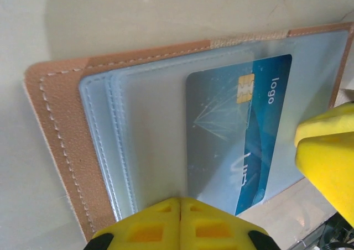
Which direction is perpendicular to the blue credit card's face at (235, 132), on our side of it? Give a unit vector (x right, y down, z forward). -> [0.50, 0.35, -0.79]
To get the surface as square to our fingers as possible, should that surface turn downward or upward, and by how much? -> 0°
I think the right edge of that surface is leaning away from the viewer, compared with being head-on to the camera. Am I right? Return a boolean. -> True
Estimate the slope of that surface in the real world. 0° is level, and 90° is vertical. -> 1°
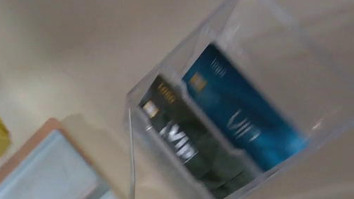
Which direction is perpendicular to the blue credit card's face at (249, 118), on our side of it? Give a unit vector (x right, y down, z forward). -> [-0.36, -0.01, -0.93]
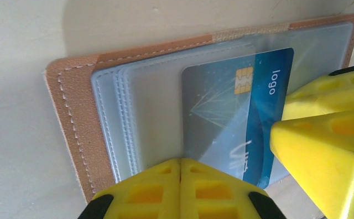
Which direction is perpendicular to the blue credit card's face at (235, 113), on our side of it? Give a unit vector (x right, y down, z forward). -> [0.41, 0.41, -0.81]
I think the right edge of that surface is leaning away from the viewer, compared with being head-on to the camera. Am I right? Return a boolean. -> True
